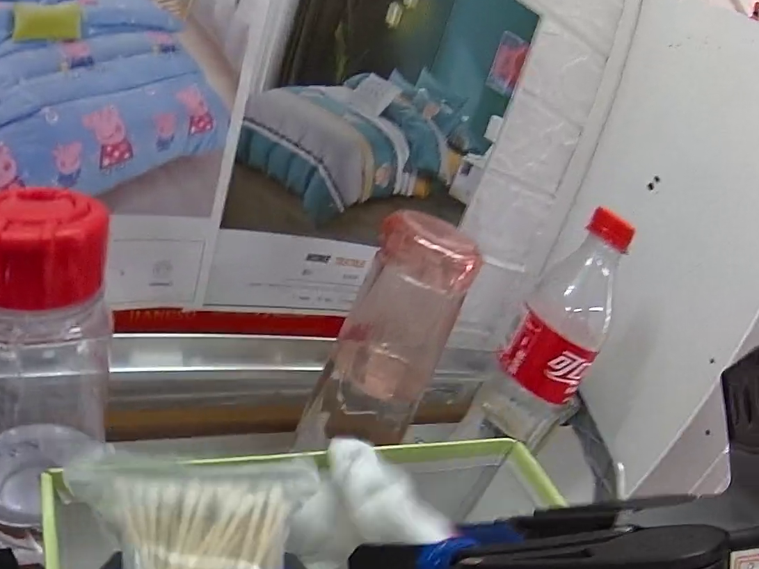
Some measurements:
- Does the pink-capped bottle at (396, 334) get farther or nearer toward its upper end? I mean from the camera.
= nearer
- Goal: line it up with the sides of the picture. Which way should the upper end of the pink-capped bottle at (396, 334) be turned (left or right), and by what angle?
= turn it left by 25°
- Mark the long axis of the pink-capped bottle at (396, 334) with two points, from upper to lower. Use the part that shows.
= (446, 222) and (341, 446)
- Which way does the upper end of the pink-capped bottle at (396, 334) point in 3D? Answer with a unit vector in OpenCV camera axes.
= x=0.38, y=-0.88, z=-0.28
